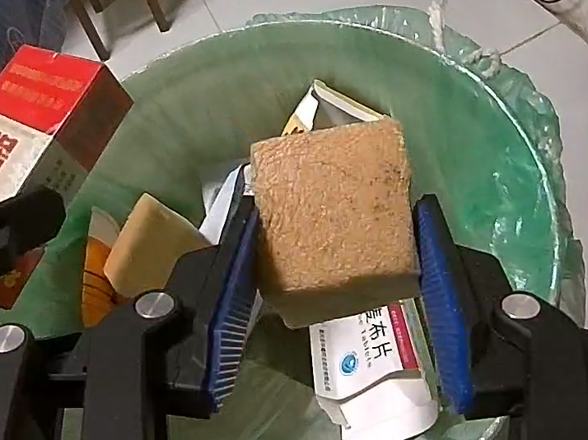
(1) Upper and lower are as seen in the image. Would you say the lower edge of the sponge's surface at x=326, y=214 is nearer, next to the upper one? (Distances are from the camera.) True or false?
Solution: True.
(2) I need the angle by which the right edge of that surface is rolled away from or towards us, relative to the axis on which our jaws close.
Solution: 4 degrees towards.
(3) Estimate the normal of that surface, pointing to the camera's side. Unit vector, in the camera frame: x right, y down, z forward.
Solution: [-0.16, -0.22, -0.96]
